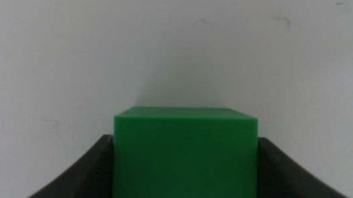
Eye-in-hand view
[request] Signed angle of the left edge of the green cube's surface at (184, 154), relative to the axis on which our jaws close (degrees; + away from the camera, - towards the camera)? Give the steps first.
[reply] Normal (right, down, forward): [0.03, 0.01, -1.00]
Line between the fingertips: [1.00, 0.01, 0.03]
Result: 0
